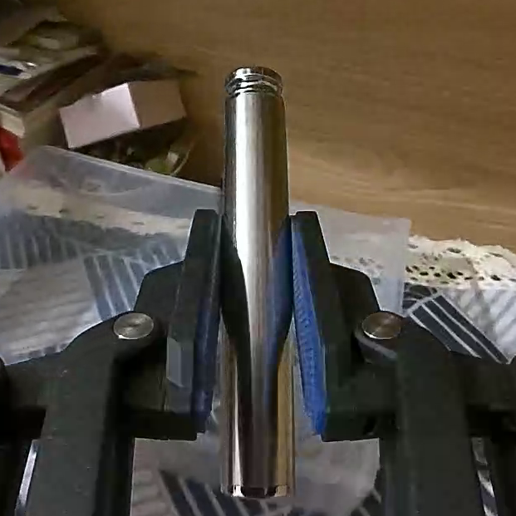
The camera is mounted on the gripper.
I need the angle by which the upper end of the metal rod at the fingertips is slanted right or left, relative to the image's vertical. left by 1 degree
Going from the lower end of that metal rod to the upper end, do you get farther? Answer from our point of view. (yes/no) yes
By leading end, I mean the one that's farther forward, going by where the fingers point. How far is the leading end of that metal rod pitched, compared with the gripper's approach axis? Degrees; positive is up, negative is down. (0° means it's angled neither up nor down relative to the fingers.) 42
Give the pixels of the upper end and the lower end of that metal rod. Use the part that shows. x=254, y=68 and x=258, y=497
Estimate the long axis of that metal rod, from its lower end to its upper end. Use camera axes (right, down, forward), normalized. [-0.01, -0.96, 0.28]
